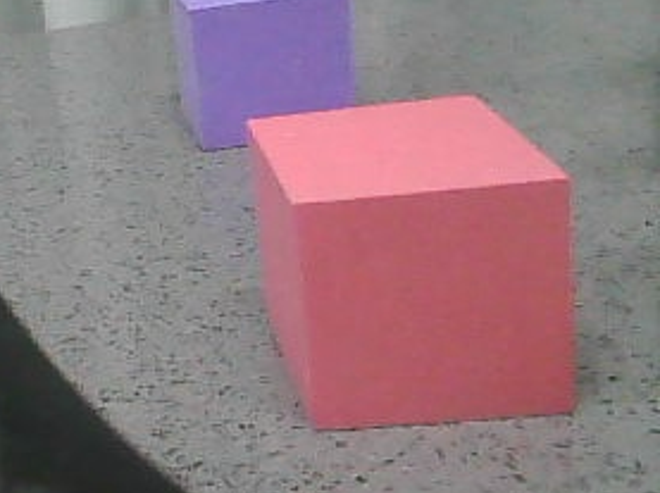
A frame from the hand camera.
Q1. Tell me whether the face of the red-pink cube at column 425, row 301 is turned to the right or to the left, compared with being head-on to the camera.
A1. to the right

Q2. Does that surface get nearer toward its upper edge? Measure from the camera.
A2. yep

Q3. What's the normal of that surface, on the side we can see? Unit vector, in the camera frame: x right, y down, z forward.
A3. (0.21, 0.42, -0.88)

